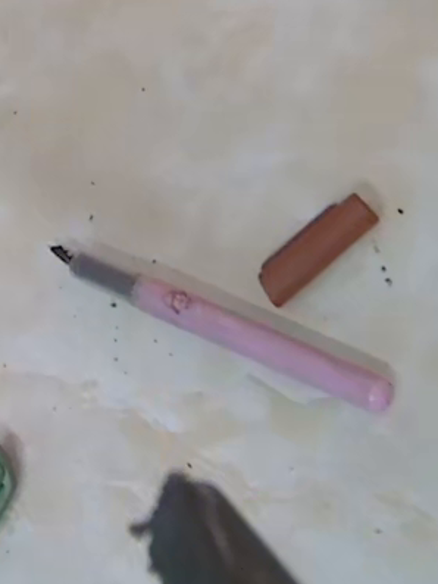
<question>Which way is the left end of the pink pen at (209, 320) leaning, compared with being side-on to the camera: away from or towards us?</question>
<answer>Away</answer>
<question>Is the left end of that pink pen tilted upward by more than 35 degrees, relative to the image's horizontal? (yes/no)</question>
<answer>No</answer>
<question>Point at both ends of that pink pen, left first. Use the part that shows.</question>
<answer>(51, 251) and (391, 400)</answer>
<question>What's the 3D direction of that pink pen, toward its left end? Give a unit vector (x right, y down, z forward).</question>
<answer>x=-0.87, y=-0.31, z=0.37</answer>
